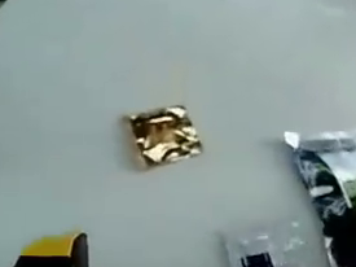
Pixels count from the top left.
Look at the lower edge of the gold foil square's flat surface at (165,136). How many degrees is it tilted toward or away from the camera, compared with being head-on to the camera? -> Toward by 38°.
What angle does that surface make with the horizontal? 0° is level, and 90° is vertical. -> 0°.
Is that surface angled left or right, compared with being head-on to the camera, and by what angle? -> Right by 1°.
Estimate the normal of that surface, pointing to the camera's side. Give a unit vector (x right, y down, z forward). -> x=0.05, y=-0.62, z=-0.78
